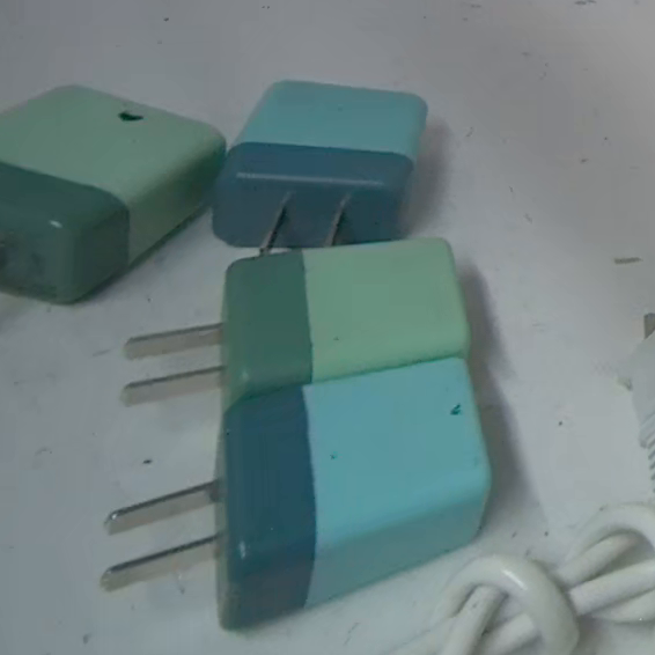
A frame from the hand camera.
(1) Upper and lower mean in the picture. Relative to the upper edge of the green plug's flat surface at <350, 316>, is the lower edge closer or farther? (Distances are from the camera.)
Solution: Closer.
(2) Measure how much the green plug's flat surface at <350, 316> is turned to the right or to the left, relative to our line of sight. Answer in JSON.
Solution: {"direction": "right", "degrees": 5}
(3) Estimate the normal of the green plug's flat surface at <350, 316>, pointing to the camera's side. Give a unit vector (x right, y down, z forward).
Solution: [0.05, -0.65, -0.76]
